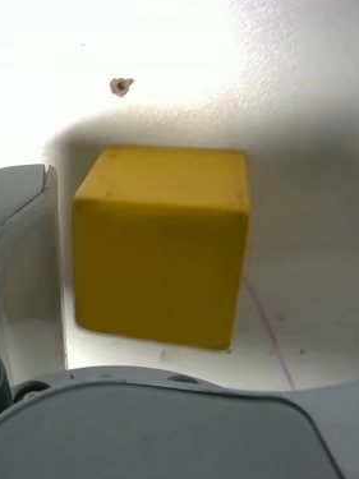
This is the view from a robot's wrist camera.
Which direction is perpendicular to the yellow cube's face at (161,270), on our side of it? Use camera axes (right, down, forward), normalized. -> x=-0.08, y=0.41, z=-0.91
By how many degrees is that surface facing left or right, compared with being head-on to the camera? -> 7 degrees left
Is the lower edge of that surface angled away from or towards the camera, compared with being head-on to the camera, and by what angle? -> 27 degrees away
